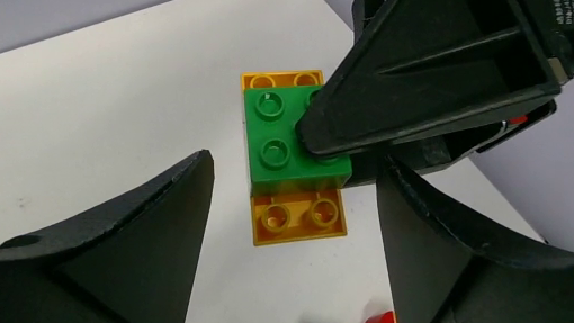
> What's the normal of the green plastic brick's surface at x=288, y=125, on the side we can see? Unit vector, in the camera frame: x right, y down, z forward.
[0.06, -0.26, -0.96]
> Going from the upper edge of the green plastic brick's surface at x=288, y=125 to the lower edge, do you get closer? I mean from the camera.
yep
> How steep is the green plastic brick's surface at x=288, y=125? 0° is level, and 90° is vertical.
26°
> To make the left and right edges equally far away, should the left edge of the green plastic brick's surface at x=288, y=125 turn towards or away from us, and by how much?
turn it away from us by 4°
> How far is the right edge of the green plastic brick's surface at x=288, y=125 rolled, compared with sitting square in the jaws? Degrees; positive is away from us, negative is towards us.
6
